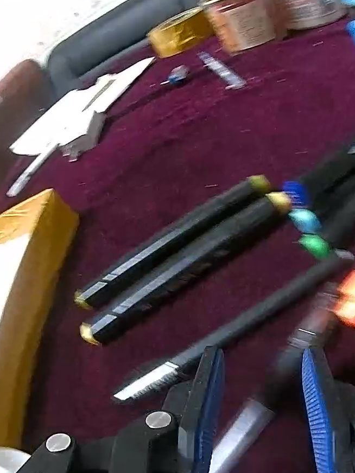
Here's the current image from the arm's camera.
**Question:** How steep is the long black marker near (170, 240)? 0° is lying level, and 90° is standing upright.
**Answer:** 1 deg

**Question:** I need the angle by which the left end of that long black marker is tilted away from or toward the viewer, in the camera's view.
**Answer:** Away by 15 deg

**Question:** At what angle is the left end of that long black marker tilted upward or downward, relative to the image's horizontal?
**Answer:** Down by 35 deg

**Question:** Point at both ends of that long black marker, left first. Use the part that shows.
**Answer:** (79, 307) and (266, 177)

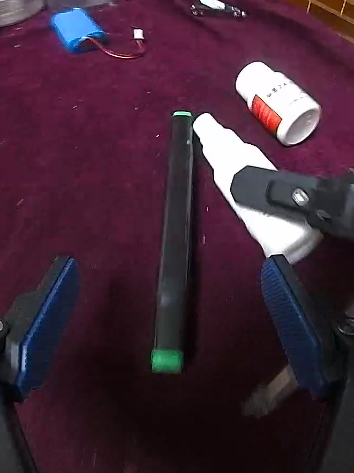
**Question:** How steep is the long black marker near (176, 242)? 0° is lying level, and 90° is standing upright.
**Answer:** 2 deg

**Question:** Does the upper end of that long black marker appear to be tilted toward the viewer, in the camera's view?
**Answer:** No

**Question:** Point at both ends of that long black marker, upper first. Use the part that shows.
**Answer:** (184, 111) and (167, 373)

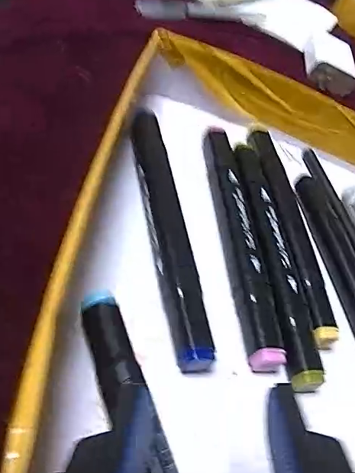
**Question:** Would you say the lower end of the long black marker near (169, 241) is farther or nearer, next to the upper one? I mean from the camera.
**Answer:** Nearer

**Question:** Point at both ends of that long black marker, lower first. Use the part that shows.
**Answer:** (199, 372) and (141, 110)

